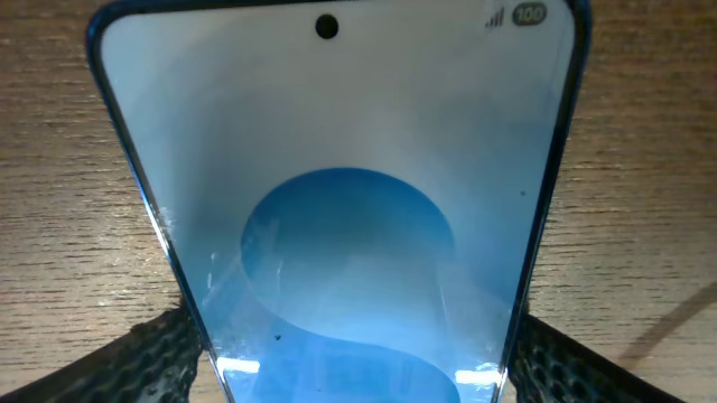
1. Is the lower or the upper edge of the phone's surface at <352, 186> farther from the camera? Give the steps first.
Normal (right, down, forward): [-0.03, 0.48, -0.87]
Result: lower
